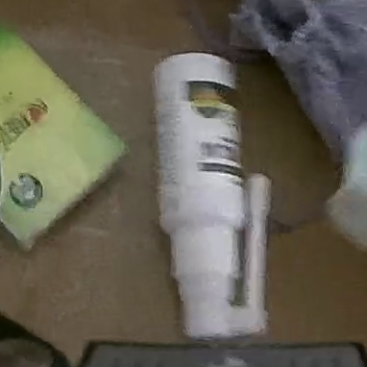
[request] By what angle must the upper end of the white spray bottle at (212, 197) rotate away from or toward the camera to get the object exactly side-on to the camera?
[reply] turn it 7 degrees toward the camera
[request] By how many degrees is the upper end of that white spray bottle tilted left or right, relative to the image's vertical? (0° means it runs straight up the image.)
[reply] 7 degrees left
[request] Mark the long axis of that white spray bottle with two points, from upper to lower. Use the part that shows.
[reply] (195, 51) and (229, 341)
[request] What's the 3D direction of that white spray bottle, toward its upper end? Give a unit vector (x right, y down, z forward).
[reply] x=-0.10, y=-0.99, z=0.13
